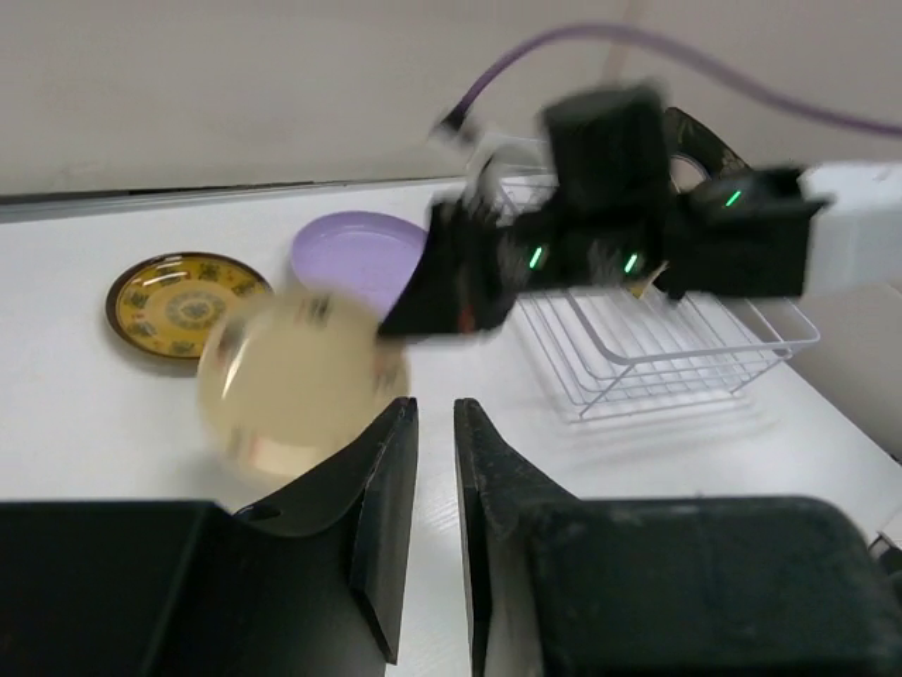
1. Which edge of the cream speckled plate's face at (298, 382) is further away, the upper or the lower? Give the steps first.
Normal (right, down, forward): x=0.34, y=-0.36, z=-0.87
Result: upper
